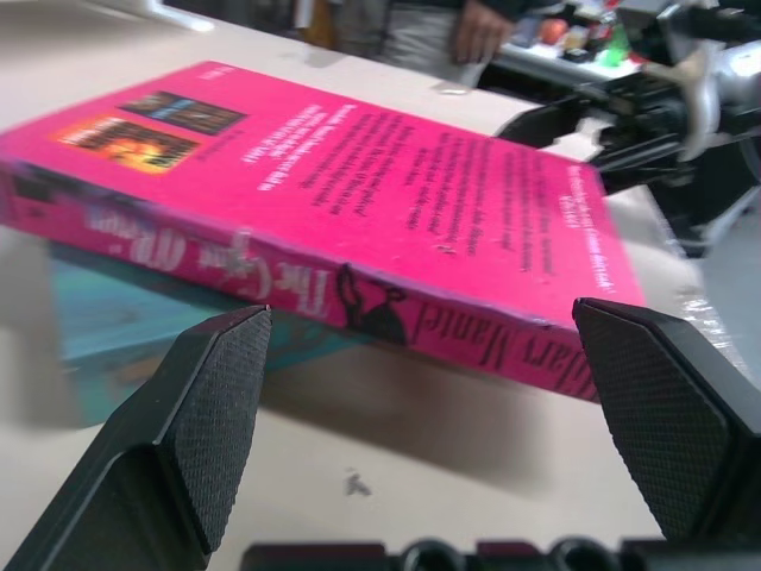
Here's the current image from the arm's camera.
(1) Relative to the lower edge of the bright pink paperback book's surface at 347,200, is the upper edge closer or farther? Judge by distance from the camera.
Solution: Farther
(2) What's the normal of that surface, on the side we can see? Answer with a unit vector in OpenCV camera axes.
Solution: x=0.20, y=-0.77, z=-0.61
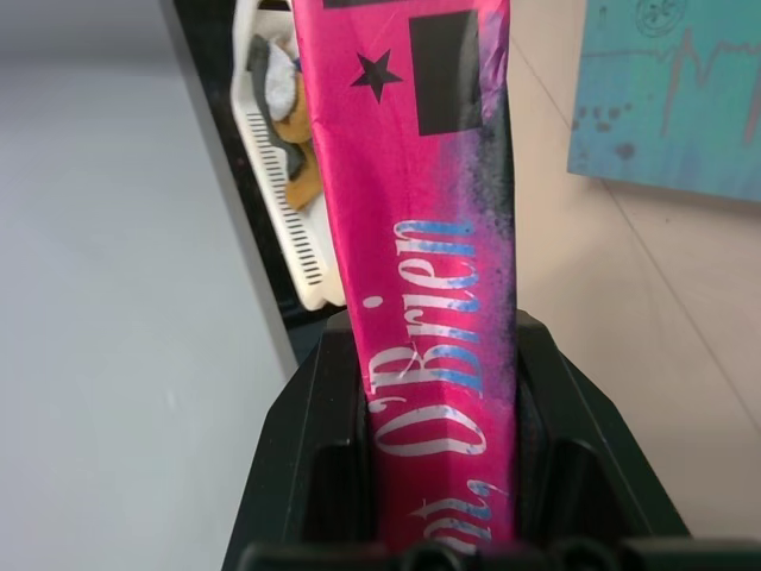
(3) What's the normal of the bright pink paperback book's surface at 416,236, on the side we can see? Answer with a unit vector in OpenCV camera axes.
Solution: x=-0.05, y=0.18, z=-0.98
